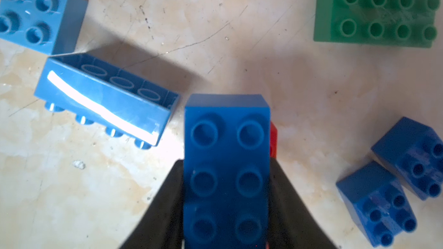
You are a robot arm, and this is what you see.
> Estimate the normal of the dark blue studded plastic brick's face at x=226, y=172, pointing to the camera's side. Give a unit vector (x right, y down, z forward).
x=0.00, y=0.27, z=-0.96
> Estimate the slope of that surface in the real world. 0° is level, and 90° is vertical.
5 deg
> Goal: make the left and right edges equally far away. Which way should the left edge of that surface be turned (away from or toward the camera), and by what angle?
Turn it away from the camera by 1 deg
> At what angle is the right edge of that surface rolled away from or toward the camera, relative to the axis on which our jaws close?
0 deg
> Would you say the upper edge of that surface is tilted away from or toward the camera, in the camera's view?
Toward
